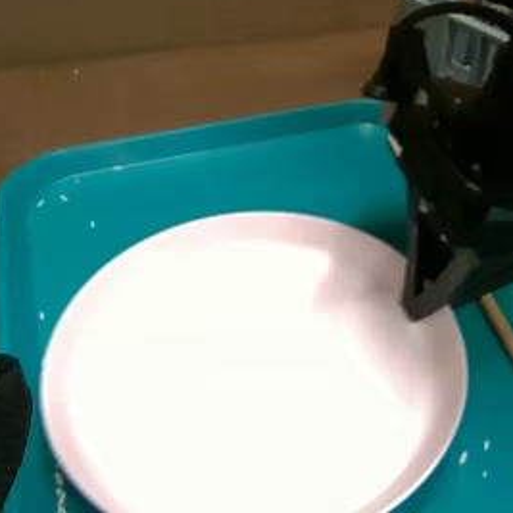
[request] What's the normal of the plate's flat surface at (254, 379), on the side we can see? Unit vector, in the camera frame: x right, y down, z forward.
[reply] [-0.01, -0.74, -0.68]
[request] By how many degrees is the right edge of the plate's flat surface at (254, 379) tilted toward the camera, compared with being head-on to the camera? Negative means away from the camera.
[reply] 2
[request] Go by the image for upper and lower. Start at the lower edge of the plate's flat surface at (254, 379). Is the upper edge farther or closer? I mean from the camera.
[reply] farther
